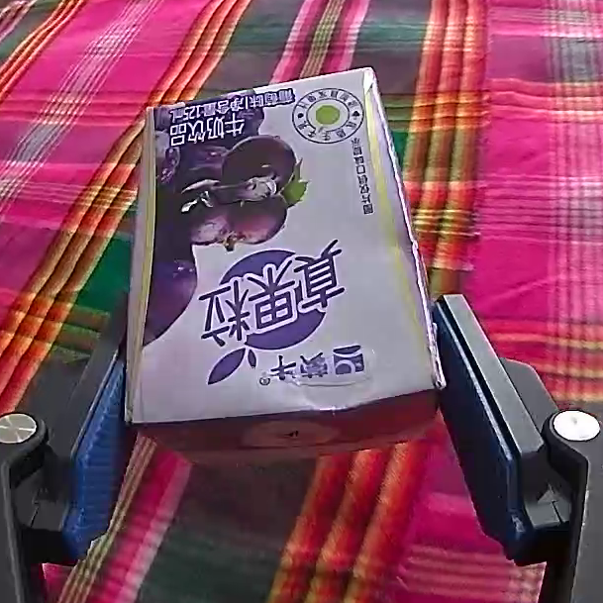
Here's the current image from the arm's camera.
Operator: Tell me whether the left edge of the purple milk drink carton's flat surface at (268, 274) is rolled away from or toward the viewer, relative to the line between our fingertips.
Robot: Away.
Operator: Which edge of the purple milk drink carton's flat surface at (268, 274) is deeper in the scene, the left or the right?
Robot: Left.
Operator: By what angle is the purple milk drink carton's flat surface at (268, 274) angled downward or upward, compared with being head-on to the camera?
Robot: 26° up.
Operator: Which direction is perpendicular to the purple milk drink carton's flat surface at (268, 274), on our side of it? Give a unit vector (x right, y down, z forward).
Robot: x=-0.14, y=-0.40, z=-0.91
